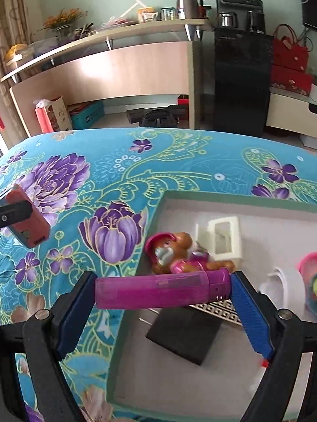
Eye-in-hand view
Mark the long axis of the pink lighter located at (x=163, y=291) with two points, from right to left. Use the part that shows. (x=231, y=283) and (x=95, y=293)
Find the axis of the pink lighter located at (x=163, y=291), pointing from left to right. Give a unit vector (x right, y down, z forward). x=1.00, y=-0.06, z=0.04
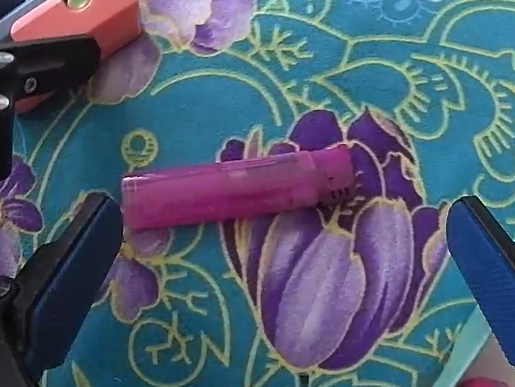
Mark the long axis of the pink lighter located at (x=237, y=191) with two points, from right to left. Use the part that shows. (x=353, y=170) and (x=121, y=207)
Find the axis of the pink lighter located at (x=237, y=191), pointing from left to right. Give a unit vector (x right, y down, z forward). x=0.99, y=-0.17, z=0.02
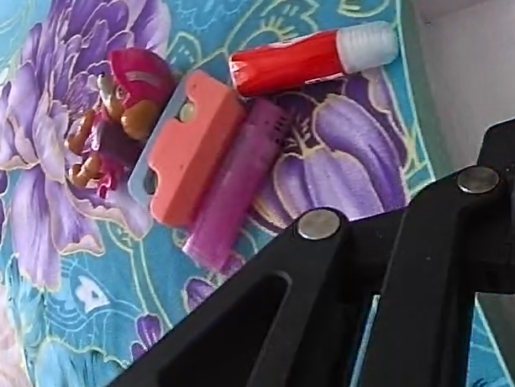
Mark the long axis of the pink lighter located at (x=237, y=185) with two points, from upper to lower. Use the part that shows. (x=277, y=104) and (x=201, y=266)
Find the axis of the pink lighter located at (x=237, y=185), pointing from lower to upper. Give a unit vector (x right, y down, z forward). x=0.47, y=-0.88, z=-0.04
